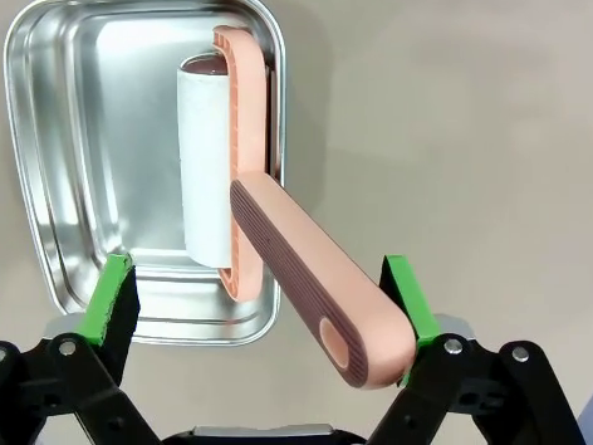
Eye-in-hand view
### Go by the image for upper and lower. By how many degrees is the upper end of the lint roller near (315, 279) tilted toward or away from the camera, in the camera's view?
50 degrees away

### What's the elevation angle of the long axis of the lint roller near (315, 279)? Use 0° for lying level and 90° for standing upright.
70 degrees

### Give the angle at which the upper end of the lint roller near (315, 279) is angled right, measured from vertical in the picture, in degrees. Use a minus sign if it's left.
-37

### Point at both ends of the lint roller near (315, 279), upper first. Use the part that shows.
(238, 174) and (394, 383)

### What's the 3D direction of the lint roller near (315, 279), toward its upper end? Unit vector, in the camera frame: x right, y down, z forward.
(-0.39, -0.47, 0.79)

